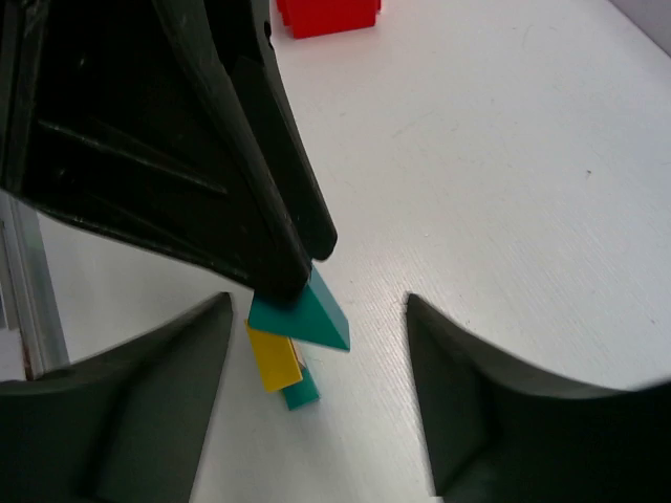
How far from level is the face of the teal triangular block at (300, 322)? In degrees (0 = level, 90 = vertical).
35 degrees
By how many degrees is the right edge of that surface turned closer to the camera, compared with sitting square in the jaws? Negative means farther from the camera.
1
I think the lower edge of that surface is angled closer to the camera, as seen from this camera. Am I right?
no
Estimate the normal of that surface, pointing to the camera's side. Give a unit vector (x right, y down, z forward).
(-0.03, 0.23, -0.97)
